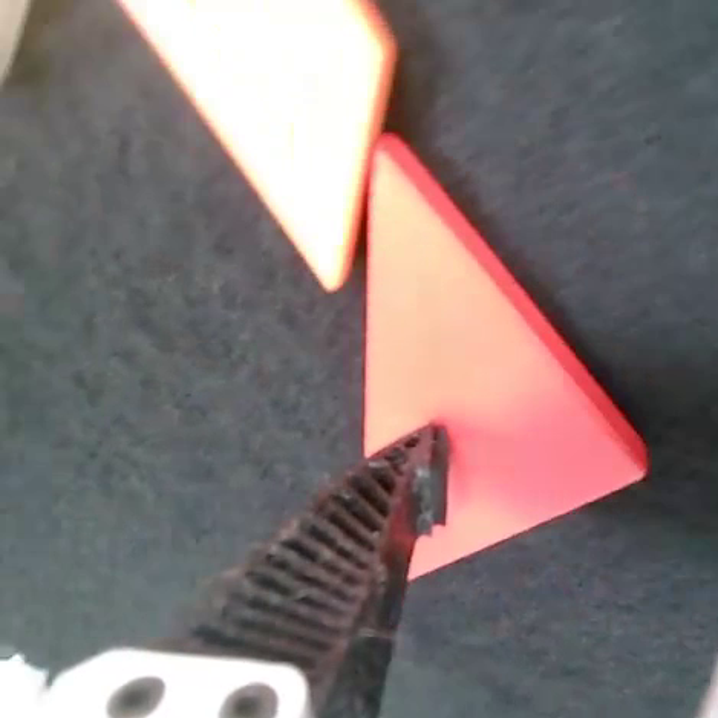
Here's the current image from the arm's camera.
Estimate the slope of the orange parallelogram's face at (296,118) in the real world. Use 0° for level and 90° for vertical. 4°
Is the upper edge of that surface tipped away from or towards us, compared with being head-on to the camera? towards
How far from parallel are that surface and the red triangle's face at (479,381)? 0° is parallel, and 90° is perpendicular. 1°
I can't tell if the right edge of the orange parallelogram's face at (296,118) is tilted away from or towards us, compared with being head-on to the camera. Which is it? towards
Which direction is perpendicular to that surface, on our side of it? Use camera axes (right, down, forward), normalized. [-0.34, 0.55, -0.76]
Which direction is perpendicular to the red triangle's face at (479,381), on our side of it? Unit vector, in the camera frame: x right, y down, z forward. [-0.35, 0.55, -0.76]
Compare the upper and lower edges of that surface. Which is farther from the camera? lower
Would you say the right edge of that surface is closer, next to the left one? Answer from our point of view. yes
